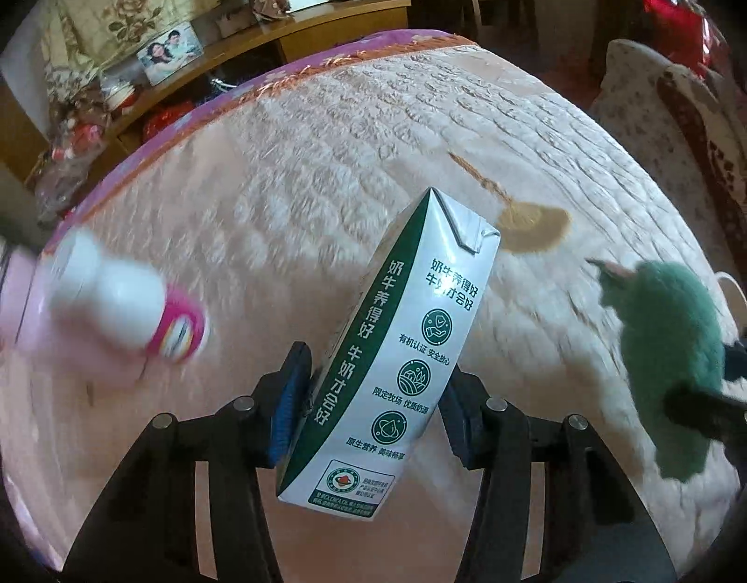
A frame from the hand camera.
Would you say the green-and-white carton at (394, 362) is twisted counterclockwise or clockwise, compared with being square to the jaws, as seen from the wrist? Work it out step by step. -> Ends: upper (460, 198); lower (315, 517)
Axis, lower to upper (right, down, forward): [0.41, -0.88, 0.21]
Fingers: [-0.02, -0.30, 0.95]
Result: CW
